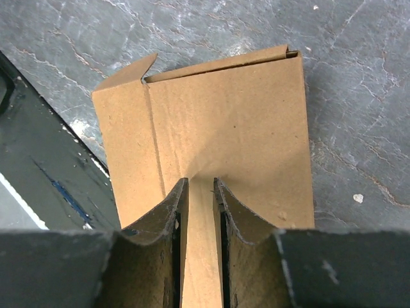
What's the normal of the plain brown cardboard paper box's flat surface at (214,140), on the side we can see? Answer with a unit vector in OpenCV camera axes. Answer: x=-0.28, y=0.20, z=-0.94
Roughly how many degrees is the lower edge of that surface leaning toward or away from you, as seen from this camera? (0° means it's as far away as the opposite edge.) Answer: away from me by 9°
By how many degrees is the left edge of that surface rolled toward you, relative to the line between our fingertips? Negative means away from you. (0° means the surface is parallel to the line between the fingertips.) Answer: -17
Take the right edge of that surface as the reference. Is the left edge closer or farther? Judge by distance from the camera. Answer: farther
